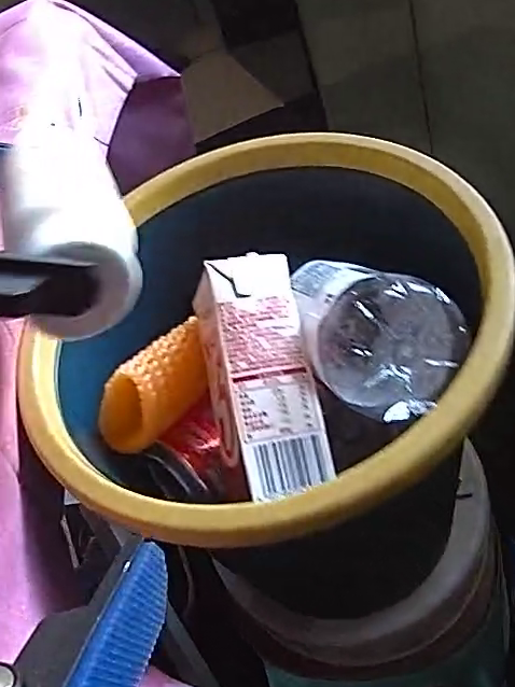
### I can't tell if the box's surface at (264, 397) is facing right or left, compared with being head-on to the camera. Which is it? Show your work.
Normal (right, down, forward): x=0.17, y=-0.29, z=-0.94
Result: Right.

